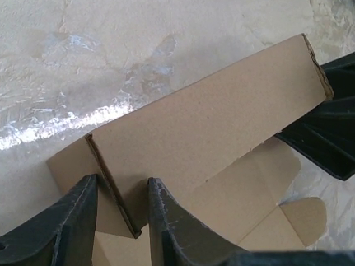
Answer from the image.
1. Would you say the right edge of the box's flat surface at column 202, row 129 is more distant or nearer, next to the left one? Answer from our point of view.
More distant.
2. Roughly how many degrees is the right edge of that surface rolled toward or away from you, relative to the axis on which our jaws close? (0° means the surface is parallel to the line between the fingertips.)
26° away from me.
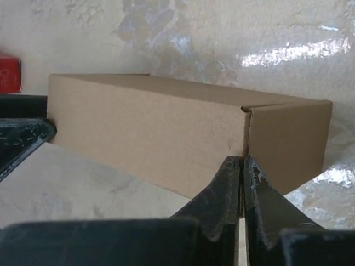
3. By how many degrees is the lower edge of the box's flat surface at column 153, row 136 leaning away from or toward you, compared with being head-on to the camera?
7° away from me.
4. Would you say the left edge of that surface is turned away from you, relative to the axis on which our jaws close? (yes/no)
Yes.
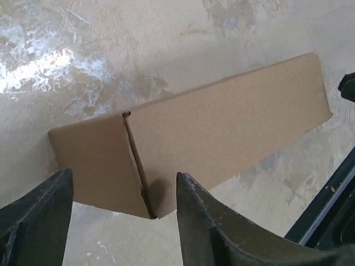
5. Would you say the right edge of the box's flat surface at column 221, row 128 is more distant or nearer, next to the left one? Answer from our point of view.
More distant.
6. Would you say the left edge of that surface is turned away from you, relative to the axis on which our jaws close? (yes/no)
No.
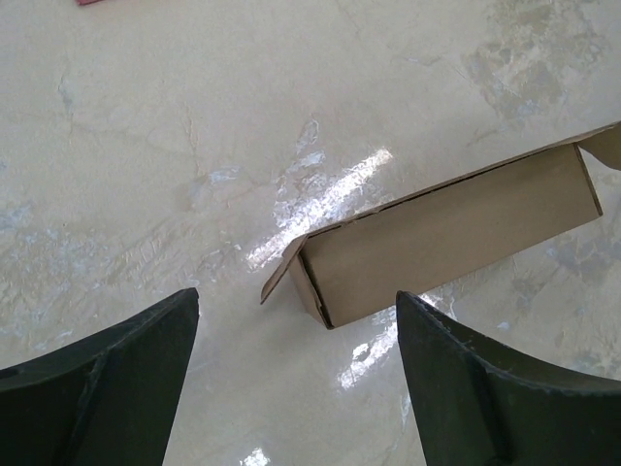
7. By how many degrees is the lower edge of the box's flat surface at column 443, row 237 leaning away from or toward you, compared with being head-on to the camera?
2° toward me.
